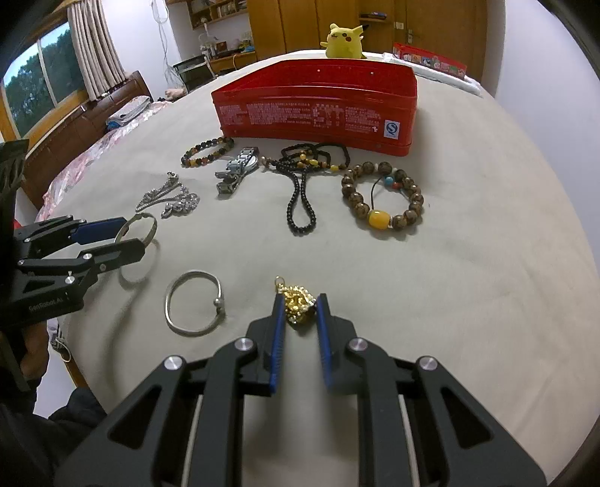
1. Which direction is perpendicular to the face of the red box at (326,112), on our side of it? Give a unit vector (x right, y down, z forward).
(-0.38, 0.75, -0.54)
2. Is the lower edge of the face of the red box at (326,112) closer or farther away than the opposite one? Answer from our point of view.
farther away
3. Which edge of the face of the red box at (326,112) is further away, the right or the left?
the left edge
